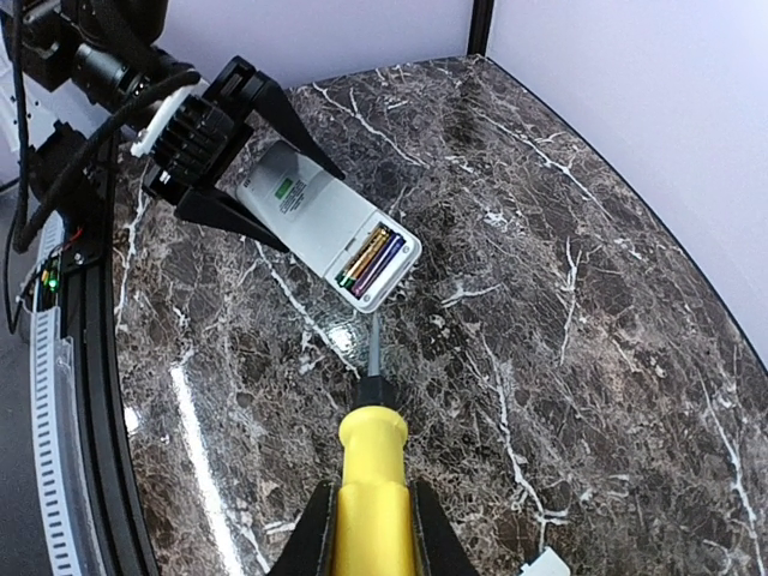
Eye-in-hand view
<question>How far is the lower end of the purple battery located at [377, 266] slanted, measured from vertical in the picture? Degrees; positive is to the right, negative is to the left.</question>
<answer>-38</answer>
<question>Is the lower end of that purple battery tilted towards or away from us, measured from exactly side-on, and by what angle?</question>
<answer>away by 2 deg</answer>
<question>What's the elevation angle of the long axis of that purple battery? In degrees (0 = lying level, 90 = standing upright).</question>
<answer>30 deg</answer>
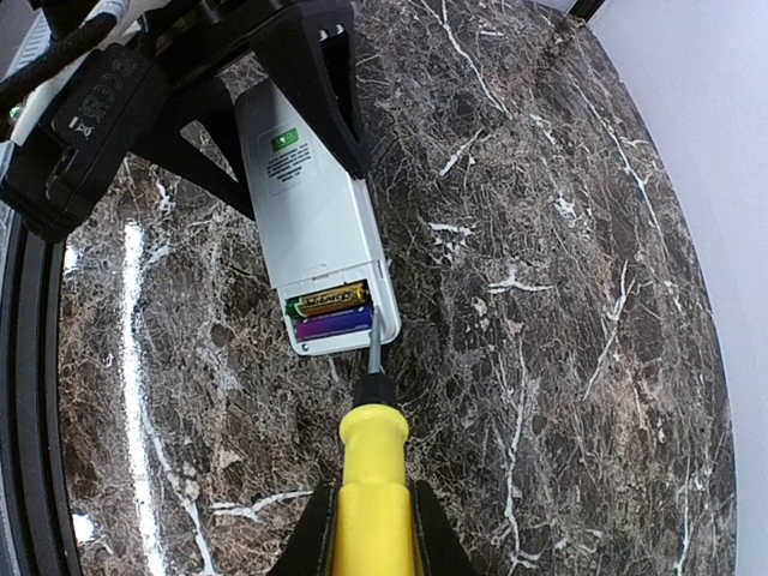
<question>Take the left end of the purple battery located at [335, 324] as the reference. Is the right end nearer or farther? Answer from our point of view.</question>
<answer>nearer</answer>
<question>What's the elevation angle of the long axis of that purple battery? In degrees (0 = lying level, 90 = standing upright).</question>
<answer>42 deg</answer>
